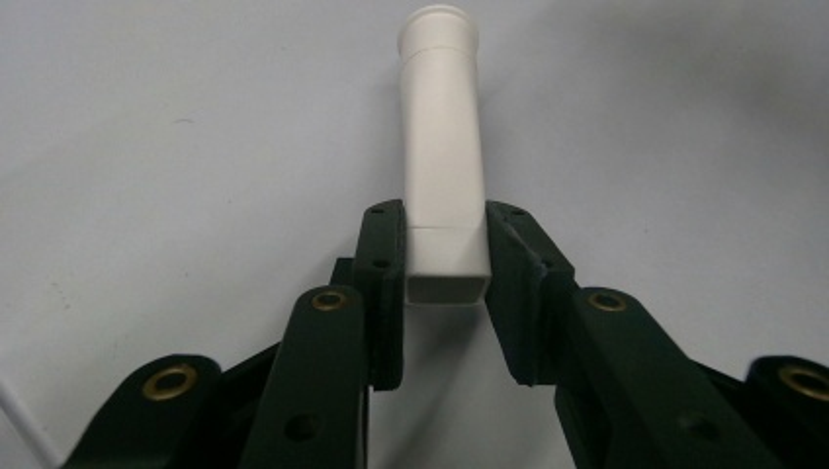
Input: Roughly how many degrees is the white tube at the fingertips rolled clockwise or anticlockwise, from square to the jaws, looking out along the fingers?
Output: Anticlockwise by 2 degrees
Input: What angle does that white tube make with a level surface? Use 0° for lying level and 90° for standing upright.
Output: 8 degrees
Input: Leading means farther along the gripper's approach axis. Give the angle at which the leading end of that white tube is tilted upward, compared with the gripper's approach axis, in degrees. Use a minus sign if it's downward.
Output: 51
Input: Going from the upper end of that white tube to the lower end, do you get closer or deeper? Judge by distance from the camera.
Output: Closer
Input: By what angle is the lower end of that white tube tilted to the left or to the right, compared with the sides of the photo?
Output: To the right by 3 degrees
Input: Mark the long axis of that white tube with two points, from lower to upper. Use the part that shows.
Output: (451, 304) and (434, 6)
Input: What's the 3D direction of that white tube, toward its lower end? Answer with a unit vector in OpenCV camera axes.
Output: x=0.02, y=0.93, z=-0.36
